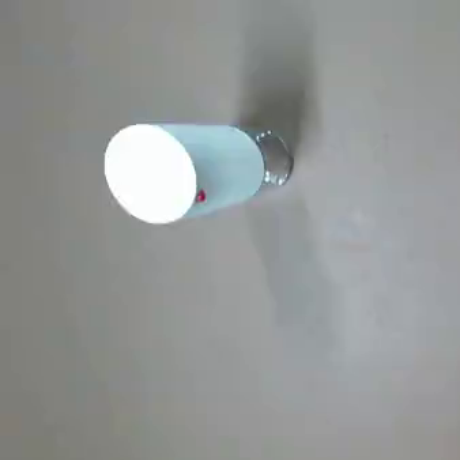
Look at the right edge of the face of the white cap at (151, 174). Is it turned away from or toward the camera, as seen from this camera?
toward
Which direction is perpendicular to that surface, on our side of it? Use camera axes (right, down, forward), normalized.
x=-0.42, y=0.17, z=-0.89
